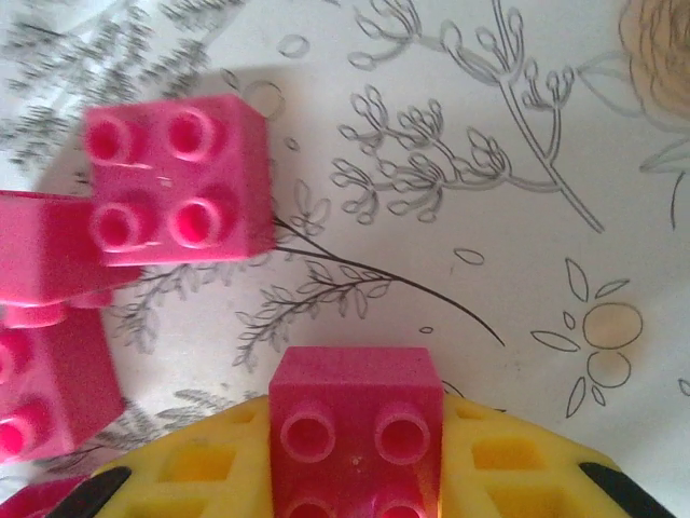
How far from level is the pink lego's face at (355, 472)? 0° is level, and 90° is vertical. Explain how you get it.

Normal (right, down, forward): x=-0.05, y=0.08, z=-1.00
Up: x=-0.11, y=0.11, z=-0.99
Result: 4°.

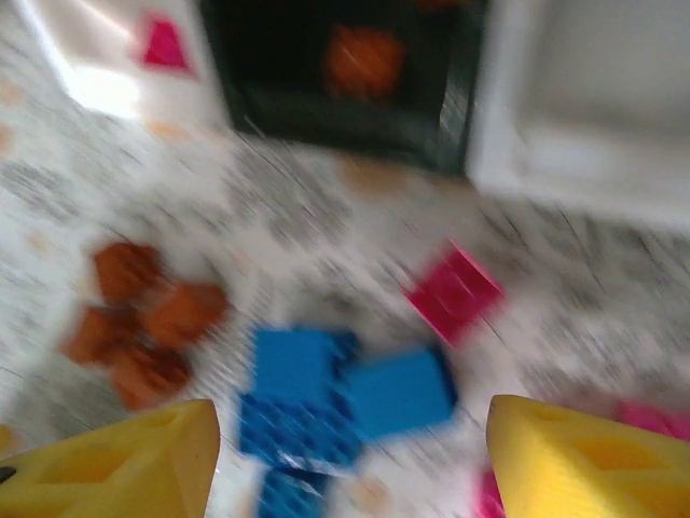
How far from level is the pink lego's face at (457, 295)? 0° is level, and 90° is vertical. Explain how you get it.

Normal (right, down, forward): x=-0.36, y=-0.11, z=-0.92
Up: x=-0.36, y=-0.10, z=-0.93
Result: 1°.

